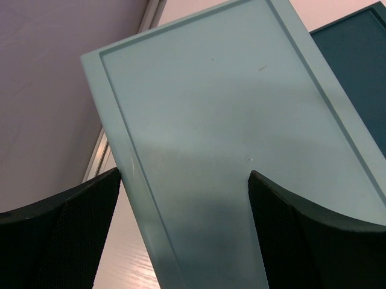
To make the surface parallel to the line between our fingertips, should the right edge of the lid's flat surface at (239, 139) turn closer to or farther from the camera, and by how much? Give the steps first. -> Normal (right, down, forward): x=0.01, y=-0.25, z=-0.97
Line between the fingertips: x=1.00, y=0.01, z=0.00
Result: Turn it 1° closer to the camera
